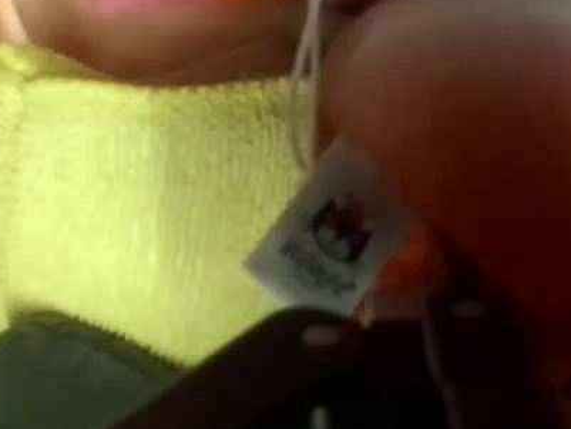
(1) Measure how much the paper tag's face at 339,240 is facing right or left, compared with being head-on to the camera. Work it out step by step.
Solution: Normal (right, down, forward): x=-0.27, y=-0.24, z=-0.93
Result: left by 13 deg
